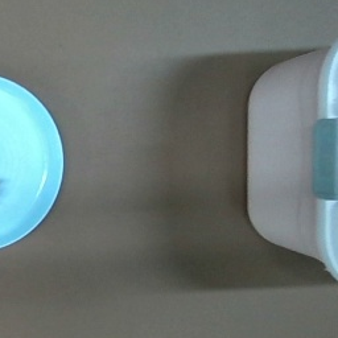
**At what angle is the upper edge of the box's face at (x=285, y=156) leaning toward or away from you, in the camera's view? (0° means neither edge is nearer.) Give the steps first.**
Normal (right, down, forward): [-0.95, 0.03, -0.30]
Result: 3 degrees toward.

